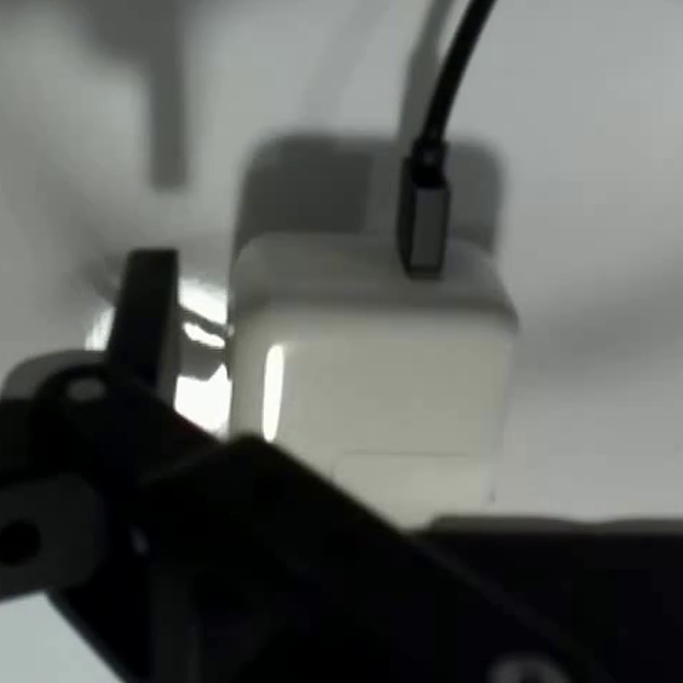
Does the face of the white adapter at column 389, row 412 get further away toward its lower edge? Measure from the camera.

Yep.

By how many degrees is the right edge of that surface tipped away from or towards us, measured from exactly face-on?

7° away from us.

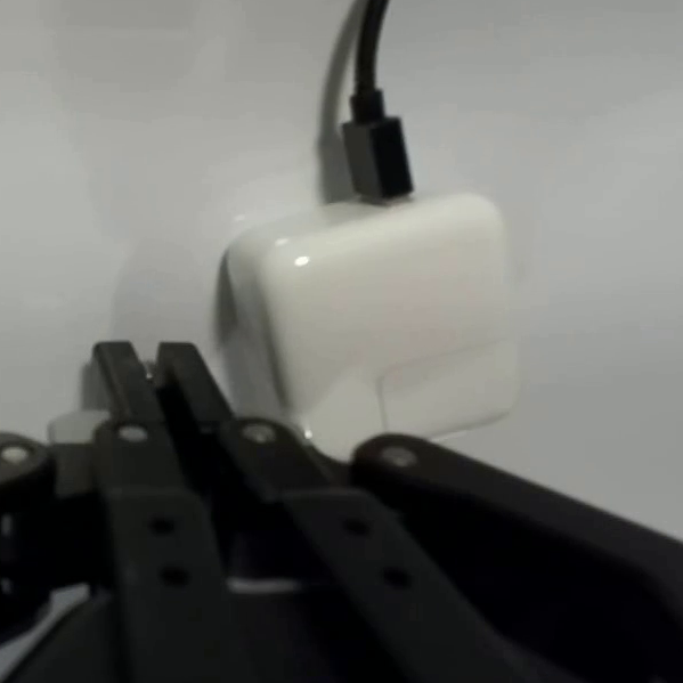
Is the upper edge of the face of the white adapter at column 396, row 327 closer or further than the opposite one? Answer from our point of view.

Closer.

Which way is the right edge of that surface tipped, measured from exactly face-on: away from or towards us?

Away from us.

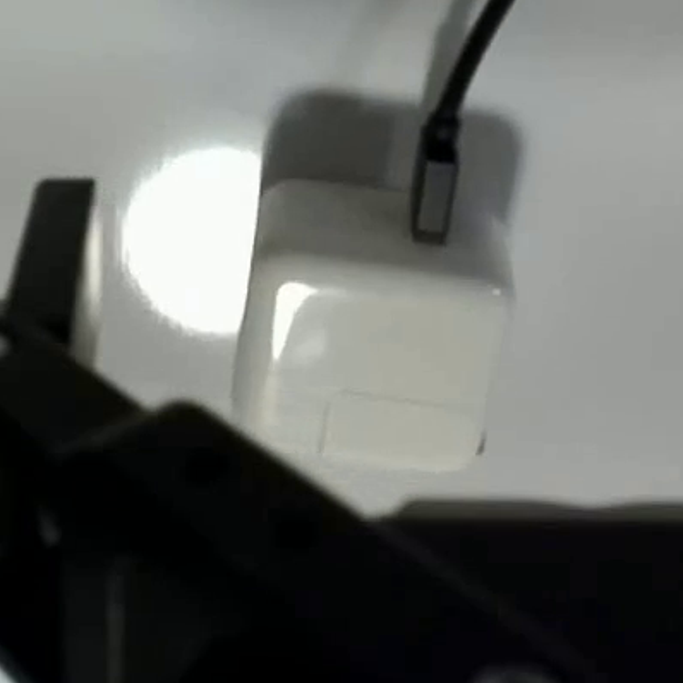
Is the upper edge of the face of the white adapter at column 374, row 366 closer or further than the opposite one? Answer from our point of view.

Closer.

